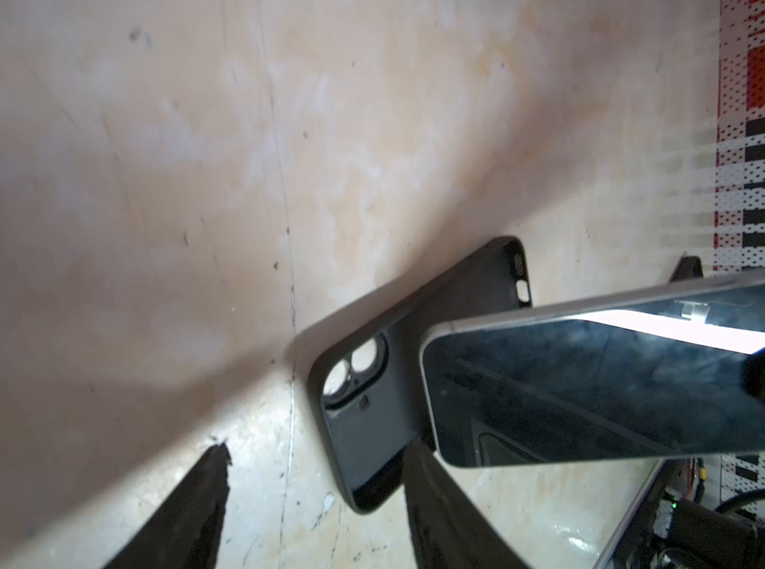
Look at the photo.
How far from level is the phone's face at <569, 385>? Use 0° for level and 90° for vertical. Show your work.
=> Normal (right, down, forward): [-0.09, 0.39, -0.92]
Up: [0.66, 0.08, -0.75]
Result: 49 degrees
